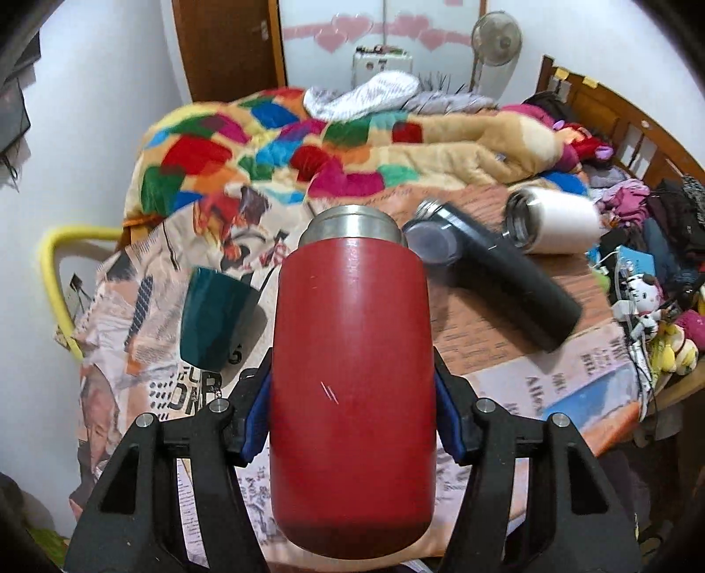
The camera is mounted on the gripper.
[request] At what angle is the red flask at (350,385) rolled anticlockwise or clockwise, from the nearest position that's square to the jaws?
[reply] 0°.
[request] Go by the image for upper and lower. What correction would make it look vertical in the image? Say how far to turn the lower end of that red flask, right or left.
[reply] 0°.
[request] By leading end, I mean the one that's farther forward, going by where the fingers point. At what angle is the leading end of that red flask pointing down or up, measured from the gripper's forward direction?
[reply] 53° up.
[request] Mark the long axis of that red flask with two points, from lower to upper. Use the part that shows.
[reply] (351,558) and (350,206)
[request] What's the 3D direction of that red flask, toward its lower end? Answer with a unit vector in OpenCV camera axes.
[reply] [0.00, 0.93, -0.37]
